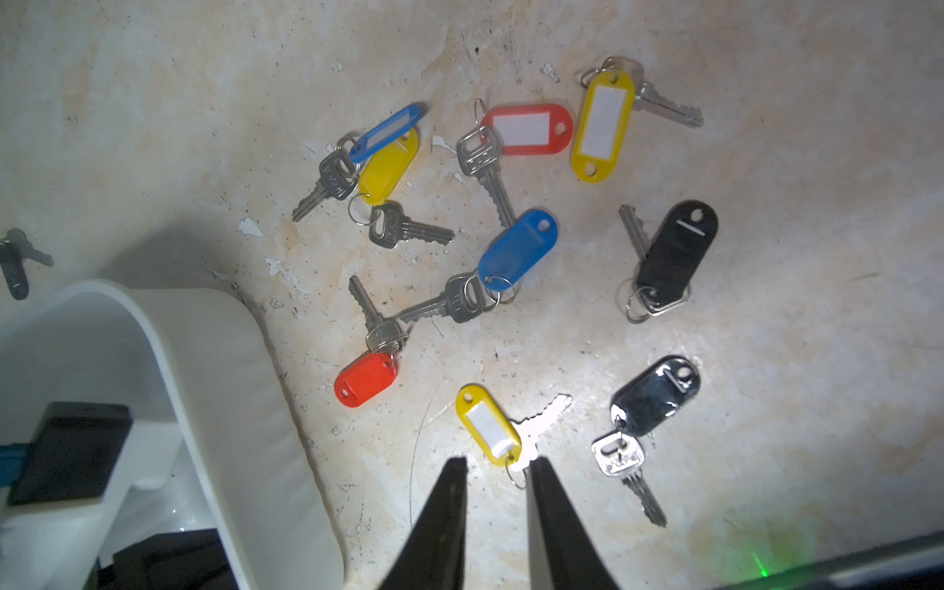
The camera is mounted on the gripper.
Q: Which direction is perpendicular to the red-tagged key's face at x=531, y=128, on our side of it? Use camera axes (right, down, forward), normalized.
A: (-0.26, 0.17, -0.95)
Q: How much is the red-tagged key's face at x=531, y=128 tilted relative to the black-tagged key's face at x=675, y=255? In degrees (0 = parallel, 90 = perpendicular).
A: 3 degrees.
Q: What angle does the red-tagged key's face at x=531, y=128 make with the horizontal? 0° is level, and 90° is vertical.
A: 3 degrees.
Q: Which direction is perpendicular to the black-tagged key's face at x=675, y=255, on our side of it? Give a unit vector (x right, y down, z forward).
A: (-0.26, 0.11, -0.96)
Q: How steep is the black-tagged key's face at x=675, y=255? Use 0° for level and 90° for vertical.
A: 0 degrees.
